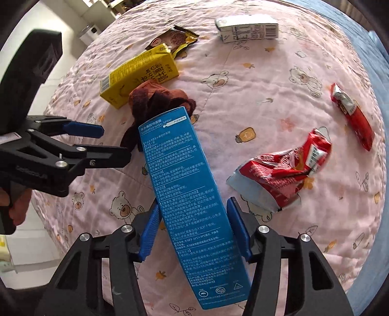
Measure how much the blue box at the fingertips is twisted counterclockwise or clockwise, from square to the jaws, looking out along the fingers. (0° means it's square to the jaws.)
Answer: CCW by 22°
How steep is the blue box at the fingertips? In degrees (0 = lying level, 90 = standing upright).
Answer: 2°
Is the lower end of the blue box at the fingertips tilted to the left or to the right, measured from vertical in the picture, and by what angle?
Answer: right by 20°
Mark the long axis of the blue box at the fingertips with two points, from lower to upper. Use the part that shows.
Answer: [230, 306] and [160, 112]
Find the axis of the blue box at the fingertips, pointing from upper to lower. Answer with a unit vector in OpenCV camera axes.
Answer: x=0.33, y=0.90, z=-0.28
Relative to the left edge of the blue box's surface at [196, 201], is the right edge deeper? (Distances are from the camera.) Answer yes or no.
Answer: no
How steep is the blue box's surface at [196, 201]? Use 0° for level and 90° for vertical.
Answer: 5°
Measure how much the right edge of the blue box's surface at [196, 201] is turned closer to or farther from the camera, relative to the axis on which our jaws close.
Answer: closer by 11°
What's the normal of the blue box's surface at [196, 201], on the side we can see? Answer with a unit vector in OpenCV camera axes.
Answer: x=-0.17, y=-0.23, z=-0.96
